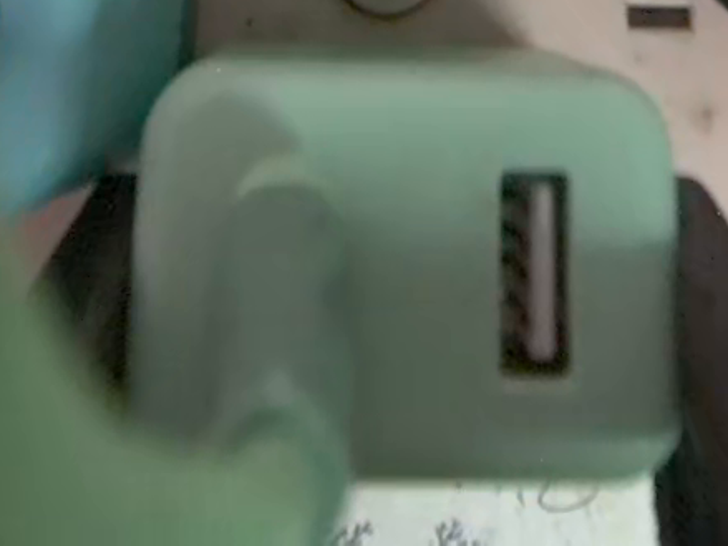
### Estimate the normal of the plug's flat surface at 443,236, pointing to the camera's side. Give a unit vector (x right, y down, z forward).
[0.01, 0.28, -0.96]

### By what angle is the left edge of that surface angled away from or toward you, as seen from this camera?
4° toward

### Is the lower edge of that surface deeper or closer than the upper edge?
deeper

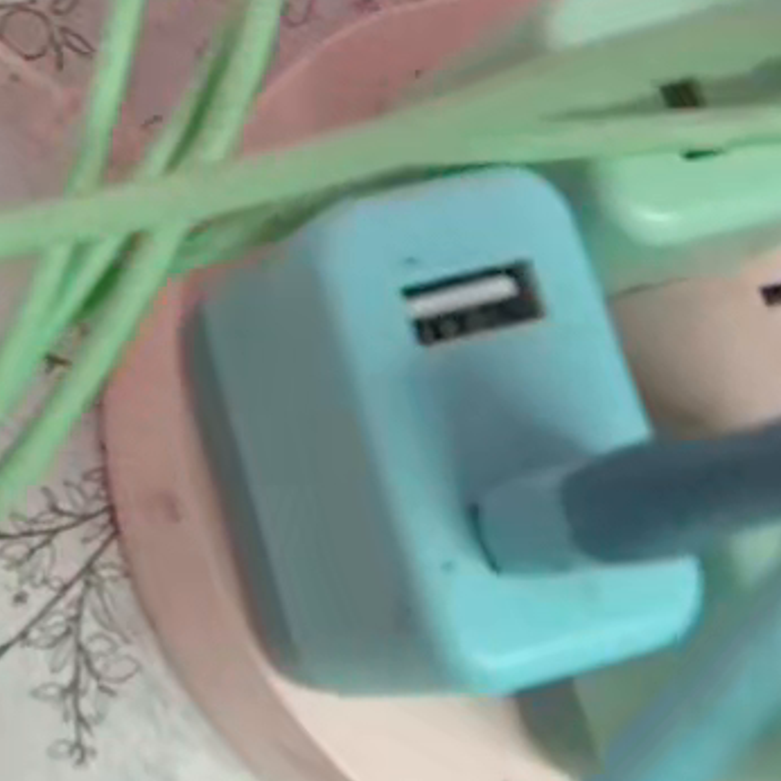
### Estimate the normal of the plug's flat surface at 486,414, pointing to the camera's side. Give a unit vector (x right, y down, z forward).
[0.37, -0.13, -0.92]

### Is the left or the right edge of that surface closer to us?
left

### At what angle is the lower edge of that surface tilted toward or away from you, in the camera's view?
8° toward

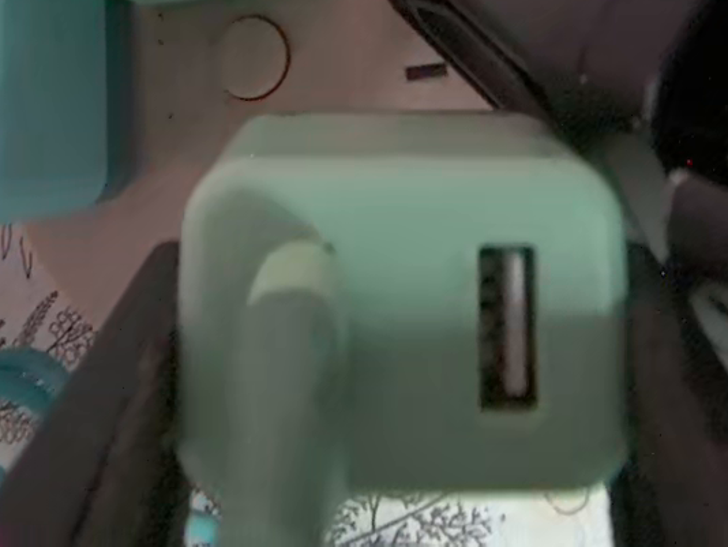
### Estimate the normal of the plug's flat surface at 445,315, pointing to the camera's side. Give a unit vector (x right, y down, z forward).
[-0.09, 0.34, -0.93]

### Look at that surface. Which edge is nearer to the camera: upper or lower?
upper

